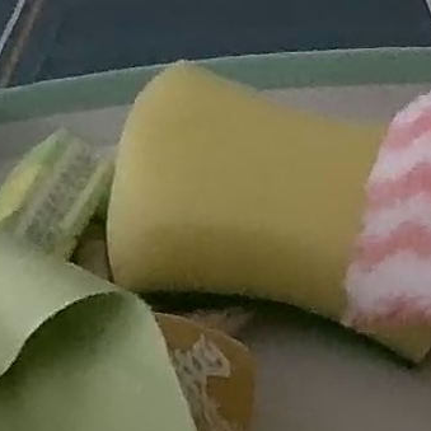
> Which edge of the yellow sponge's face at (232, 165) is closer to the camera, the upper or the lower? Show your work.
Normal (right, down, forward): x=0.12, y=-0.67, z=-0.73
Result: Lower.
